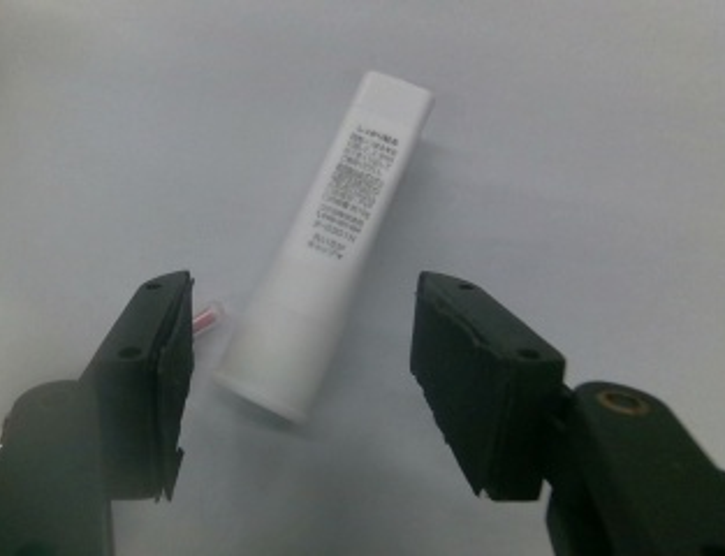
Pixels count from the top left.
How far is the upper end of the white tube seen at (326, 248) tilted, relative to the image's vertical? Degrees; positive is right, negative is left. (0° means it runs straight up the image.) 25
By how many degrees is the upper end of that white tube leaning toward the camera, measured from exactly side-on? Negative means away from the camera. -20
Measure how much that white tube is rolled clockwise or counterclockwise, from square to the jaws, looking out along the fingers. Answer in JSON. {"direction": "clockwise", "degrees": 28}
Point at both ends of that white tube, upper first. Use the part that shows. (403, 81) and (255, 405)
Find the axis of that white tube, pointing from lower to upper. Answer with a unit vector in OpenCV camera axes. x=0.37, y=-0.88, z=0.29
